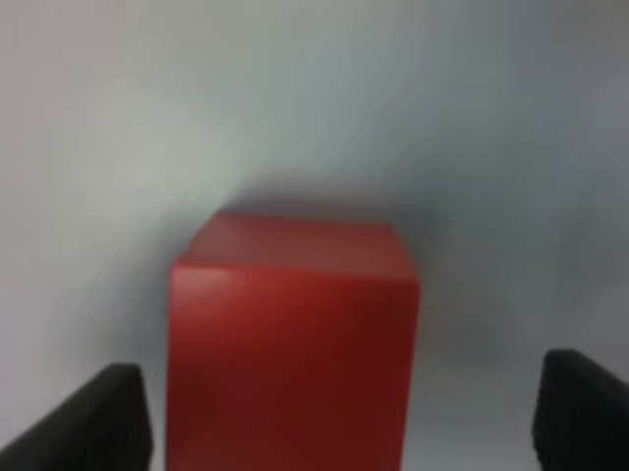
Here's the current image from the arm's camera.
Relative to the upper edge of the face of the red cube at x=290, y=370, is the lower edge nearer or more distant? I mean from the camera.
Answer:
More distant
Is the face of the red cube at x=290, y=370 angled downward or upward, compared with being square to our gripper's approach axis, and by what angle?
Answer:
11° up
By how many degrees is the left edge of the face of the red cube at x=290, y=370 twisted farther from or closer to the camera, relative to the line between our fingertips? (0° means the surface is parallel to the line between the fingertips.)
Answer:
1° closer
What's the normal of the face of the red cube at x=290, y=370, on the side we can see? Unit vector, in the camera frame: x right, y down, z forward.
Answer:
(0.03, 0.20, -0.98)
